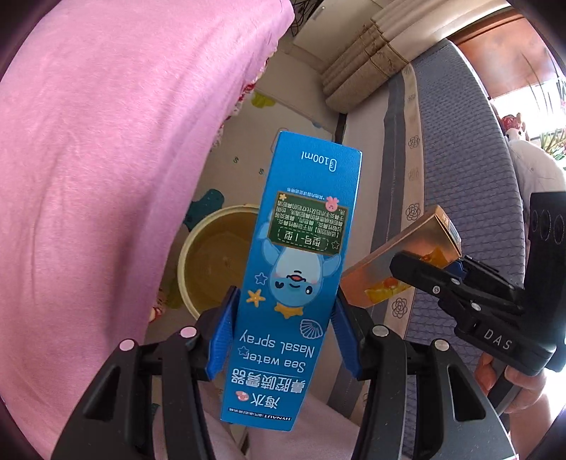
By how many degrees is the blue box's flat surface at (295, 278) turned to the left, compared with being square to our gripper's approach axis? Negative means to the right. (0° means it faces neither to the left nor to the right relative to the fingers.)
-2

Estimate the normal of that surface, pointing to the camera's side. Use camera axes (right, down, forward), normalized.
[0.03, -0.08, -1.00]

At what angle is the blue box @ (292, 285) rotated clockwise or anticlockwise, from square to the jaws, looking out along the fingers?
clockwise by 11°

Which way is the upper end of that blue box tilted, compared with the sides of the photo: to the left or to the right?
right

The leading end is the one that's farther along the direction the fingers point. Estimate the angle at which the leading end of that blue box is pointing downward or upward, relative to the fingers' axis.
up by 72°

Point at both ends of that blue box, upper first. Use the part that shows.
(318, 136) and (259, 430)

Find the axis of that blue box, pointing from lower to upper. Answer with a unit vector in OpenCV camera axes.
[0.19, -0.98, 0.08]

